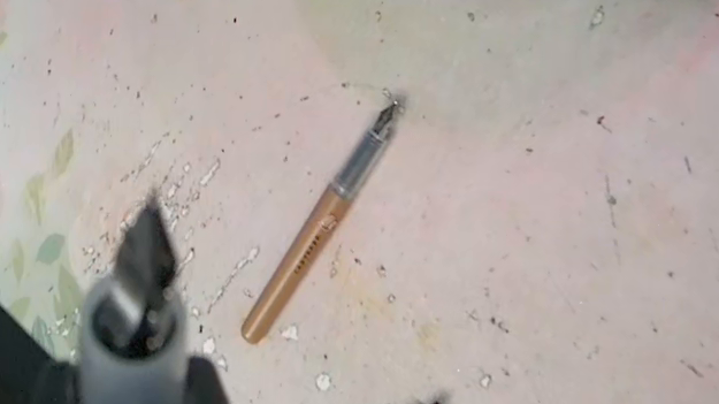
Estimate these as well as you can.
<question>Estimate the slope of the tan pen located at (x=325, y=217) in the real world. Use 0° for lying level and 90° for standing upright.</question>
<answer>2°</answer>
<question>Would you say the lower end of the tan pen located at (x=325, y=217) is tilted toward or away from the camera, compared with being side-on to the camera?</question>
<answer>away</answer>
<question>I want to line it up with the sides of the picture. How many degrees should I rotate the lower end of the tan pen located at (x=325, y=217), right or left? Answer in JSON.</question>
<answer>{"turn": "right", "degrees": 33}</answer>
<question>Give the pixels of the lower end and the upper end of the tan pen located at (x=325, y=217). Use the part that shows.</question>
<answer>(x=246, y=339) and (x=401, y=99)</answer>
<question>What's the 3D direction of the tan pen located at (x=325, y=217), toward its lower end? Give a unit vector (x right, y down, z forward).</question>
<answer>[-0.56, 0.79, 0.24]</answer>
